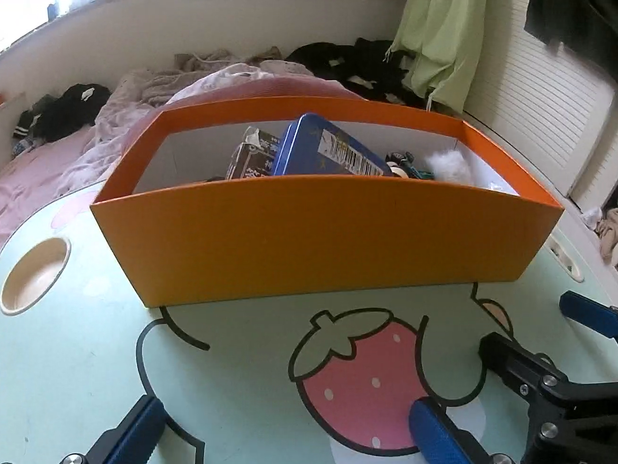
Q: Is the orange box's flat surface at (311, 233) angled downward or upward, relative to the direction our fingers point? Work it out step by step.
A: Normal (right, down, forward): (0.15, 0.64, -0.75)
Fingers: (-0.09, 0.02, 1.00)
Result: Down.
